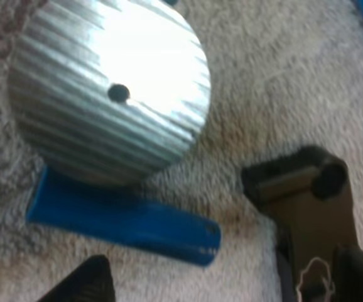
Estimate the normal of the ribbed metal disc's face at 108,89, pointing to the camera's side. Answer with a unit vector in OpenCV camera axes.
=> (0.19, 0.36, -0.91)
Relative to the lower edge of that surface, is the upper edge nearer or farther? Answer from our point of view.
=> Nearer.
